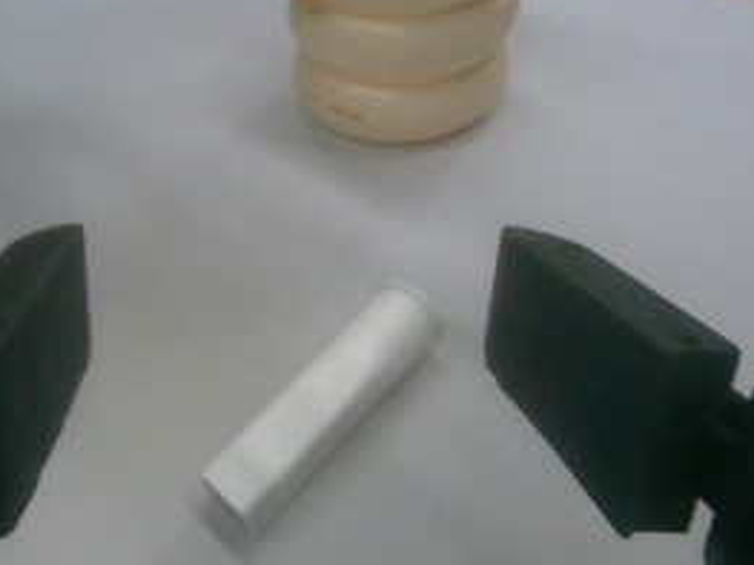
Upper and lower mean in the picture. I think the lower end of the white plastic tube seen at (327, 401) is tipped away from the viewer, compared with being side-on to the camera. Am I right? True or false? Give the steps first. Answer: Ends: lower (226, 508); upper (423, 298)
Axis, upper to lower (right, down, forward): (-0.61, 0.63, -0.48)
Result: False
